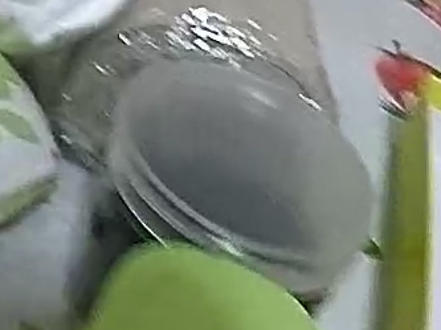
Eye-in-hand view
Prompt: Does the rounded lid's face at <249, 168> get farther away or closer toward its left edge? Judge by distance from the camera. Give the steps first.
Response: Normal (right, down, forward): [0.31, -0.72, -0.62]
Result: Closer.

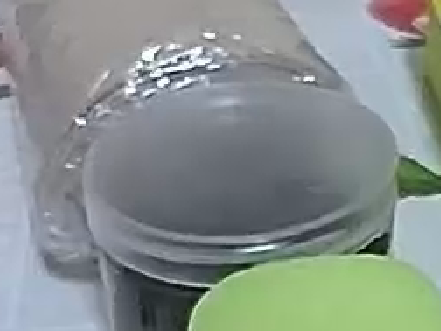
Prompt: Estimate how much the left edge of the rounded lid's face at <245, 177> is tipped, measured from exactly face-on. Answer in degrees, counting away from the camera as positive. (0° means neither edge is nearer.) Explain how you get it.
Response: Normal (right, down, forward): [-0.07, -0.81, -0.58]
Result: 5

